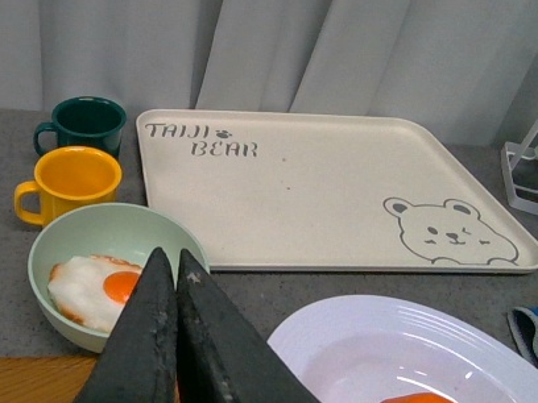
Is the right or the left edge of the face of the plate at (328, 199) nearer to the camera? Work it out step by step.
Normal (right, down, forward): [0.24, -0.76, -0.60]
Result: left

